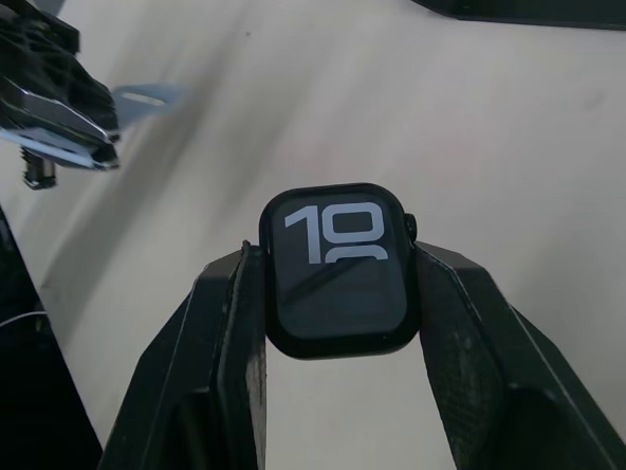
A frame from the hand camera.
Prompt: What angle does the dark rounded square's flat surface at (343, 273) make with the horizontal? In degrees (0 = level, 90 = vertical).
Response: 33 degrees

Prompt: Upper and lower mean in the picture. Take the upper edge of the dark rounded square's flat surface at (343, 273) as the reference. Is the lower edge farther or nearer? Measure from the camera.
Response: nearer

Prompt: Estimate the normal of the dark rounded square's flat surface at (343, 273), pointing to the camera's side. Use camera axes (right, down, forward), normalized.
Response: [0.00, -0.43, -0.90]

